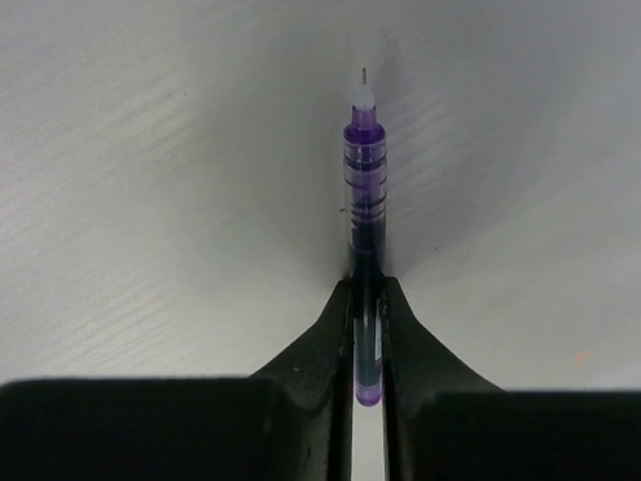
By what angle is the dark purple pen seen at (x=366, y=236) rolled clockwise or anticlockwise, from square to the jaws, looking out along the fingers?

0 degrees

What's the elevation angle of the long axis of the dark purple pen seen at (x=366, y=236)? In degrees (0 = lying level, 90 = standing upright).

5 degrees

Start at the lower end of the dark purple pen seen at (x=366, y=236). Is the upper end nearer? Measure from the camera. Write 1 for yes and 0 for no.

1

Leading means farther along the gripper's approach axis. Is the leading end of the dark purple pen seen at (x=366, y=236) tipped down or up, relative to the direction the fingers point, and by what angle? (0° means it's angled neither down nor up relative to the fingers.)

up by 75 degrees

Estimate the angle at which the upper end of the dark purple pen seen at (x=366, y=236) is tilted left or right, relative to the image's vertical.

0 degrees

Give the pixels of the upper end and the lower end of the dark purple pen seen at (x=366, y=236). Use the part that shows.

(x=364, y=69) and (x=367, y=405)

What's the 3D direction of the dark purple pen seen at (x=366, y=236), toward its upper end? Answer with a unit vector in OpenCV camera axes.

(-0.06, -0.80, -0.59)

